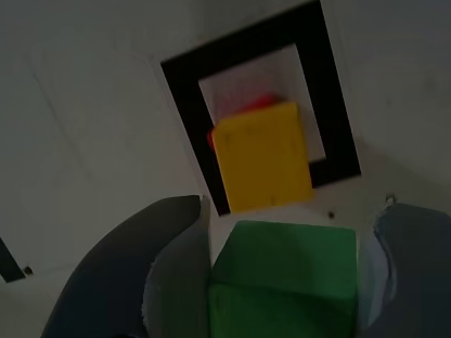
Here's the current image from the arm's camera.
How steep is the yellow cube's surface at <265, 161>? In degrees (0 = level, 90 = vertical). 7°
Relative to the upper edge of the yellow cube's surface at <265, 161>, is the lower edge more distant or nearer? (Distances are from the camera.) more distant
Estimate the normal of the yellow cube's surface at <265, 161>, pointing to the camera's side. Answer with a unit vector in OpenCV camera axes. (-0.05, 0.17, -0.98)
